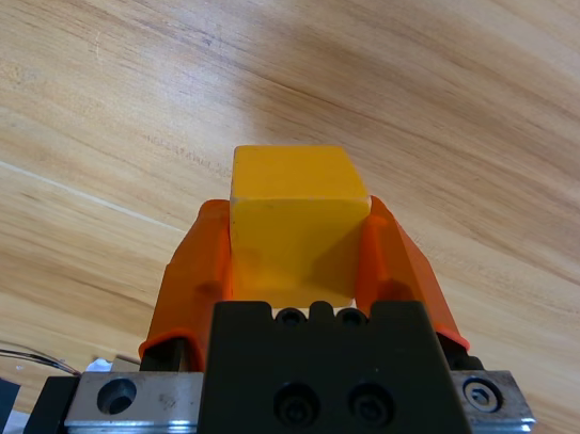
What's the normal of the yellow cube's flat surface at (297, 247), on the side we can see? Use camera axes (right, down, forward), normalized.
[0.08, 0.55, -0.83]
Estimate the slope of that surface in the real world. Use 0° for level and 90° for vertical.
4°.
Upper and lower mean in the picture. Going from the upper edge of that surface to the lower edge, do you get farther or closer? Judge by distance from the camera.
Farther.
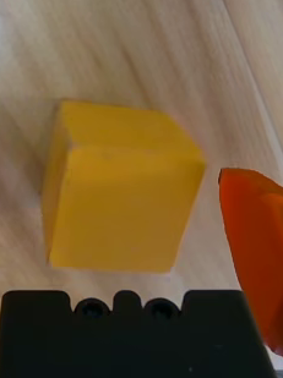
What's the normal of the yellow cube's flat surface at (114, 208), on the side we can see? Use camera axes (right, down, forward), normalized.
[0.22, 0.45, -0.86]
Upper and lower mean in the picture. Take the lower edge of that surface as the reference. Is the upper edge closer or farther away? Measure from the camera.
Closer.
